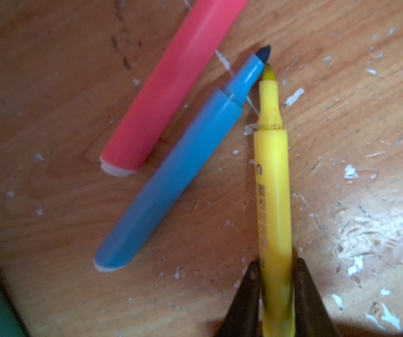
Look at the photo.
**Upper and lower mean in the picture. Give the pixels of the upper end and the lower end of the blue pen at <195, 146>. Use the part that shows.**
<270, 46> and <100, 271>

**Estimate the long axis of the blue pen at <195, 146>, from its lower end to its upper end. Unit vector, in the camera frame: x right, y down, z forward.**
[0.57, -0.75, -0.34]

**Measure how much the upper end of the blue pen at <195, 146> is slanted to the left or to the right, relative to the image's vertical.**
37 degrees to the right

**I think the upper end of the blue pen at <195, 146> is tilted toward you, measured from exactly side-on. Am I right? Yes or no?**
yes

